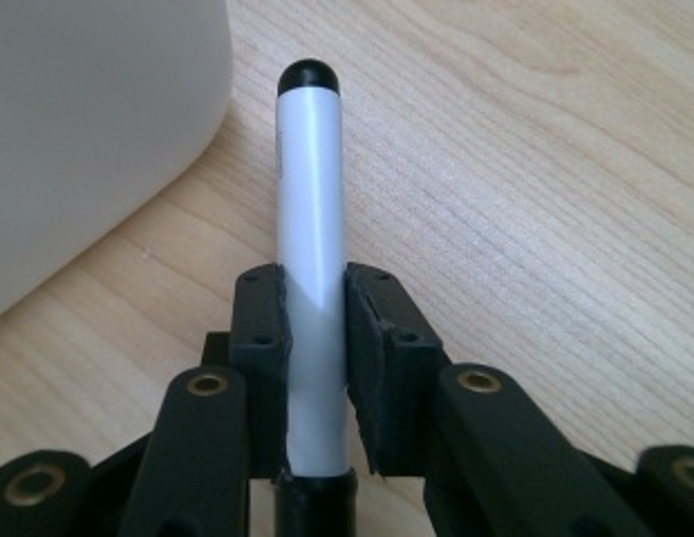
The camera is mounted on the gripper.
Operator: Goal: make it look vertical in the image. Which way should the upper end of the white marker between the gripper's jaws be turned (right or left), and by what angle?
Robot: turn it right by 2°
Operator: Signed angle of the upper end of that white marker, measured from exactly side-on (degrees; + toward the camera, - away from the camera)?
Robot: -9
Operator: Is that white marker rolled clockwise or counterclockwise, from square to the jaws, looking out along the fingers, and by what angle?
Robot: counterclockwise by 2°
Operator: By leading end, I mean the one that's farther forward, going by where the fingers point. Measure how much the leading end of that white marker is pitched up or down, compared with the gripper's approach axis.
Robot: up by 65°
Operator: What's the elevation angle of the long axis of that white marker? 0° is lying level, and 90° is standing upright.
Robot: 4°
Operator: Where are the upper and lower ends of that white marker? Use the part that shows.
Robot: (304, 61) and (321, 475)
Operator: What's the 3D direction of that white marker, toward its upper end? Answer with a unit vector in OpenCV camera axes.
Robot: [-0.05, -0.99, 0.13]
